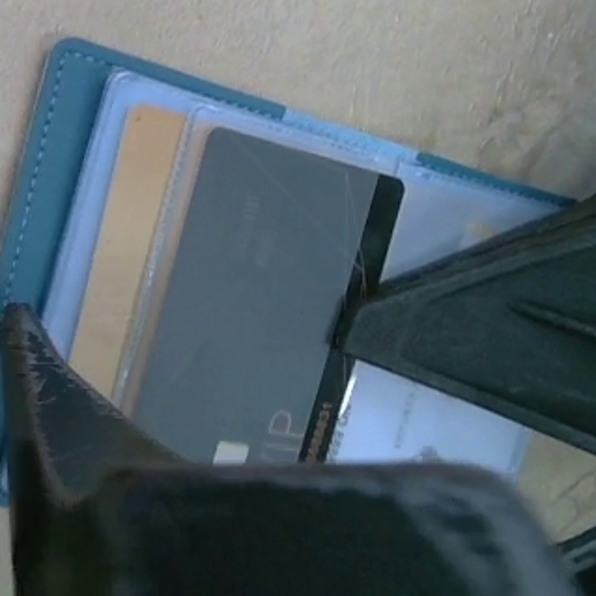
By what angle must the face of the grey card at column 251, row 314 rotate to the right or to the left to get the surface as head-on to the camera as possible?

turn it 33° to the left

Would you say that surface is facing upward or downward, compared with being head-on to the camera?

downward

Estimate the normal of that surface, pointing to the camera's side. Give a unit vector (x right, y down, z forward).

[0.58, 0.22, -0.78]

